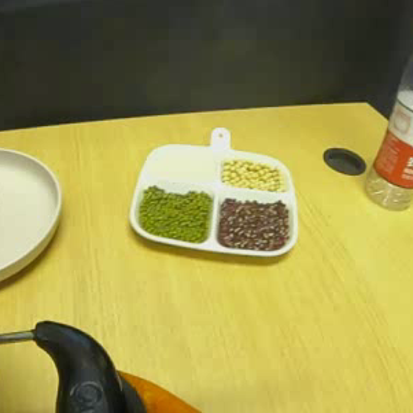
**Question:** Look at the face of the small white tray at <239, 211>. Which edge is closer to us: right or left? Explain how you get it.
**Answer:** Normal (right, down, forward): (0.11, -0.72, -0.68)
Result: Left

